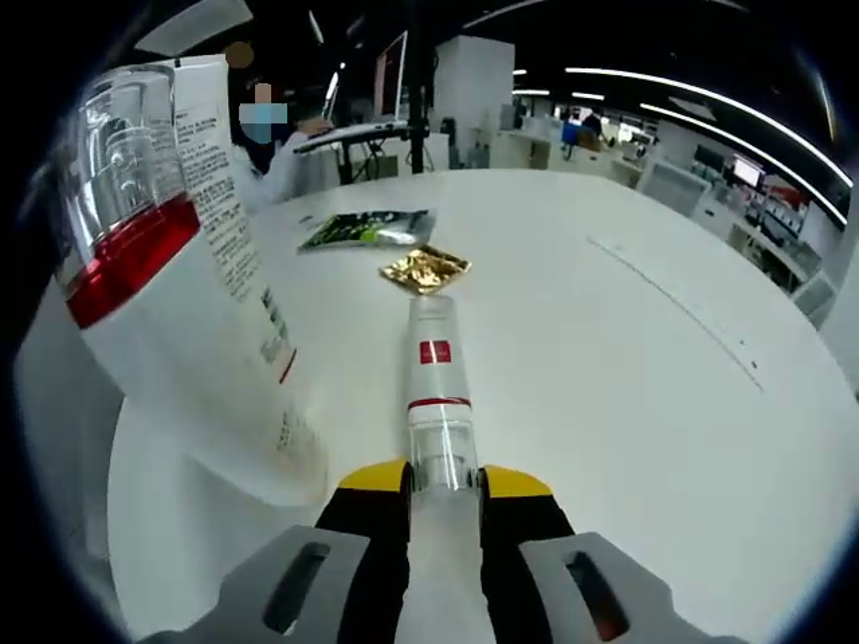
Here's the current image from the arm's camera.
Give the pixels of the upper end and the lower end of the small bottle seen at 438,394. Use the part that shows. 431,296 and 445,491
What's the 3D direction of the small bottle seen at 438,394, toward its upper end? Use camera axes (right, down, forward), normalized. [-0.03, -0.64, 0.77]
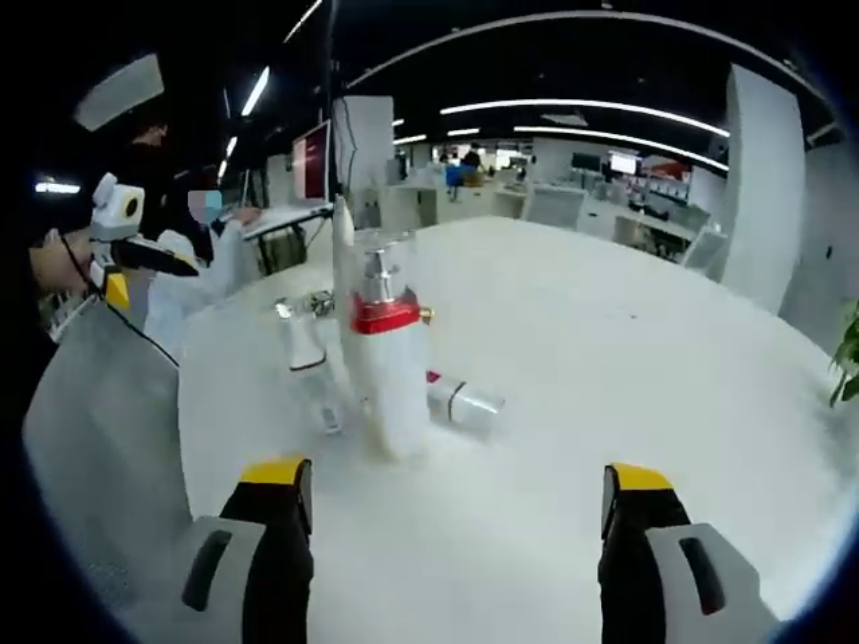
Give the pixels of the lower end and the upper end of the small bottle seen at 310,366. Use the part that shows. 335,433 and 291,298
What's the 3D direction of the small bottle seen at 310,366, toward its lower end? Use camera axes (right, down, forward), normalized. [0.03, 0.88, 0.48]
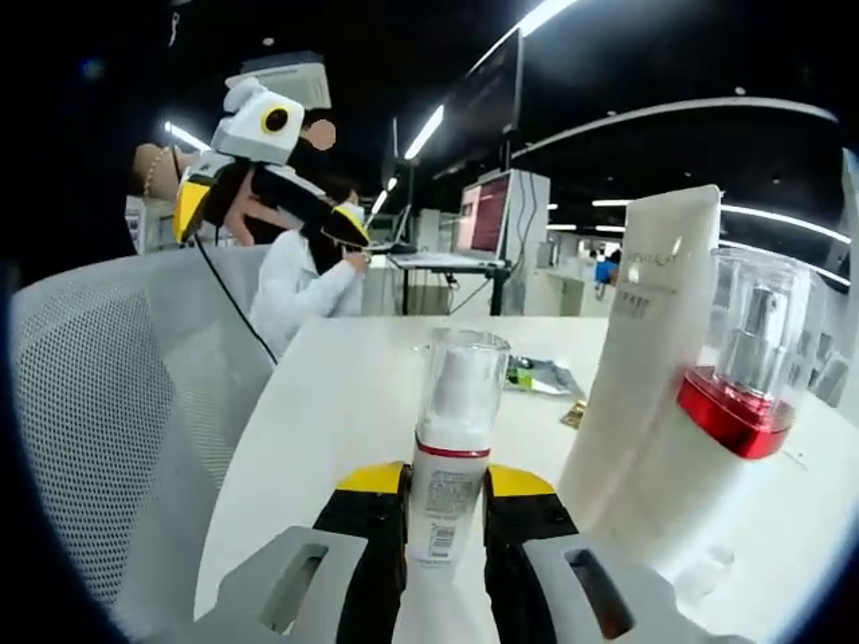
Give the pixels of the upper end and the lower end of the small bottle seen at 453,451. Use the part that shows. 475,331 and 427,567
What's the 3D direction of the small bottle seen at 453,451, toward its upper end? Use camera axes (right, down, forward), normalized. [0.16, -0.99, 0.00]
